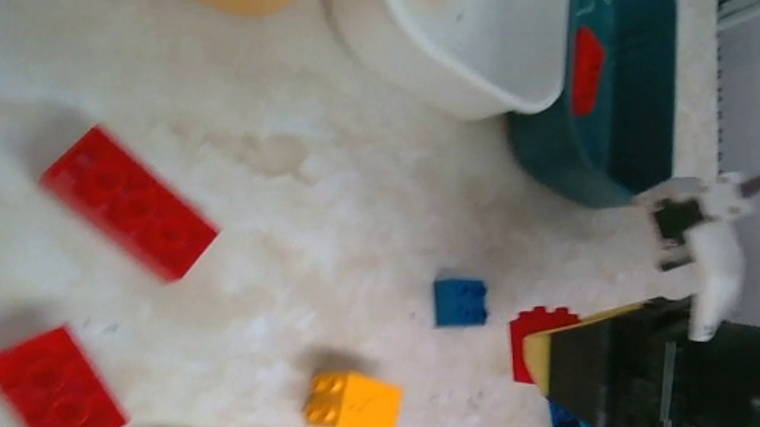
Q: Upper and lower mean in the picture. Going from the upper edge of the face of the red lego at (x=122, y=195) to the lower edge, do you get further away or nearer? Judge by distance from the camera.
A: nearer
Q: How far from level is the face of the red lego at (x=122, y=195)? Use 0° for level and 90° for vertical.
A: 2 deg
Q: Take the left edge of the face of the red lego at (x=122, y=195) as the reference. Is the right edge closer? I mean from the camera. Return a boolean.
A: false
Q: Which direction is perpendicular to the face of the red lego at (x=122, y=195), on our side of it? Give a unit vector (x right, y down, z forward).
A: x=0.59, y=-0.15, z=-0.79
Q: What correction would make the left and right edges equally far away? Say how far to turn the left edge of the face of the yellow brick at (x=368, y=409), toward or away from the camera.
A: turn it away from the camera by 34 deg
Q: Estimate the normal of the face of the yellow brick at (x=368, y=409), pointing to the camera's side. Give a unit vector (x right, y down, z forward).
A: x=0.58, y=-0.19, z=-0.79
